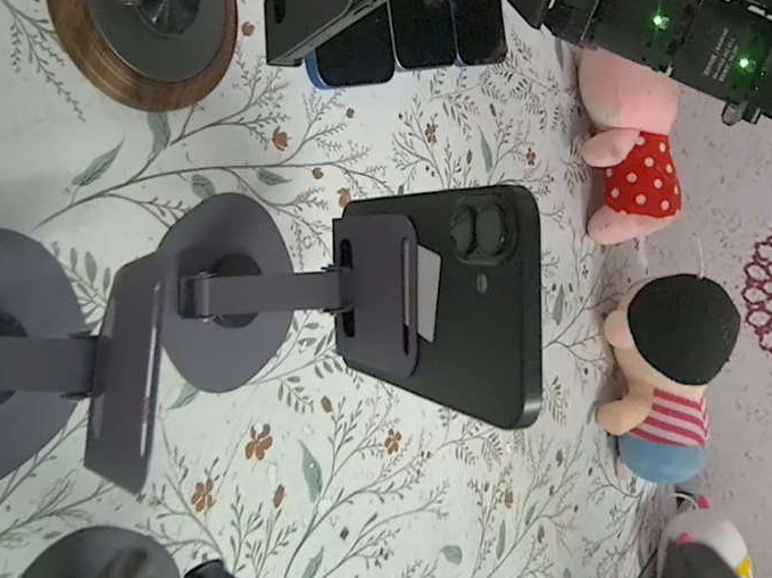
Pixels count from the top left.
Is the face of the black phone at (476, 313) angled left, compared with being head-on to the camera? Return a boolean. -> true
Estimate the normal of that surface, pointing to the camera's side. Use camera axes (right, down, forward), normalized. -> x=-0.89, y=0.05, z=-0.45
